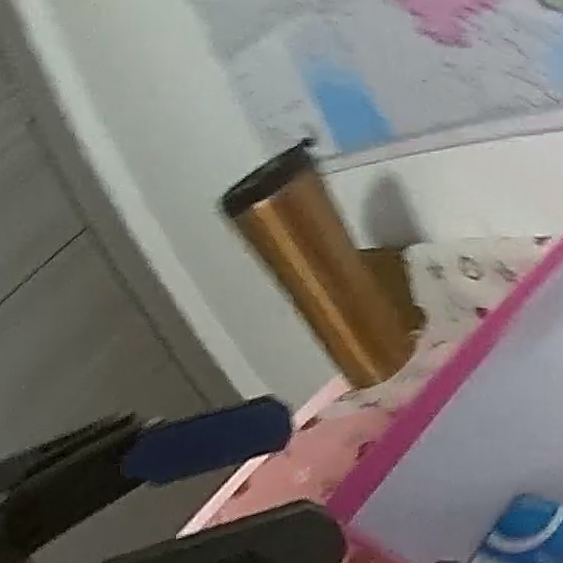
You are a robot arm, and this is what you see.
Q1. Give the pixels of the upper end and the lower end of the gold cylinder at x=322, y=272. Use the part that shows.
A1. x=257, y=169 and x=391, y=375

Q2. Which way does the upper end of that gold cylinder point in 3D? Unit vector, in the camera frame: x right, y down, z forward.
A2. (-0.56, -0.77, -0.31)

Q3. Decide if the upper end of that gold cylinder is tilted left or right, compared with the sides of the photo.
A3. Left

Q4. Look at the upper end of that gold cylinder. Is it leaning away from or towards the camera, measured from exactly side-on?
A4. Towards the camera

